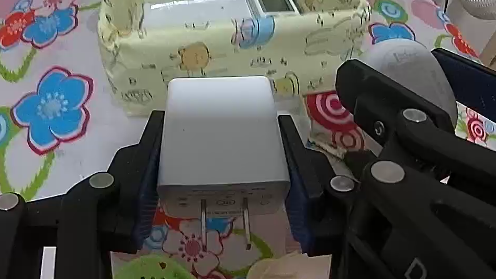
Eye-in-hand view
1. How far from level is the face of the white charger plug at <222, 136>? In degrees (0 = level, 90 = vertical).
6 deg
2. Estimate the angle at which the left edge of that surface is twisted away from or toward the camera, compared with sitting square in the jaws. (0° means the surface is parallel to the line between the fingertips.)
0 deg
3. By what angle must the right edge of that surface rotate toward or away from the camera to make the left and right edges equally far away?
Turn it toward the camera by 1 deg
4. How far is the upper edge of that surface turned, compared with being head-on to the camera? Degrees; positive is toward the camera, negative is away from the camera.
-35
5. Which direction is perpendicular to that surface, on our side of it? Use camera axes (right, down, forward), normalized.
(0.07, -0.56, -0.82)
